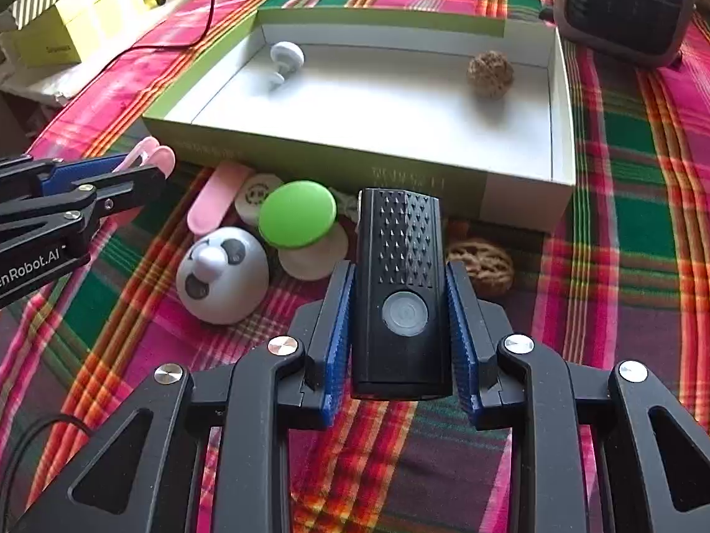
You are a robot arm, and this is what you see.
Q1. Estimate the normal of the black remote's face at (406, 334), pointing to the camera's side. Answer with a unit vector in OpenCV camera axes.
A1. [0.02, -0.29, -0.96]

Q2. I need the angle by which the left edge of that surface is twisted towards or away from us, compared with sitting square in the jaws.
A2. Towards us by 6°.

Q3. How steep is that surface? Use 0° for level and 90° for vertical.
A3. 15°.

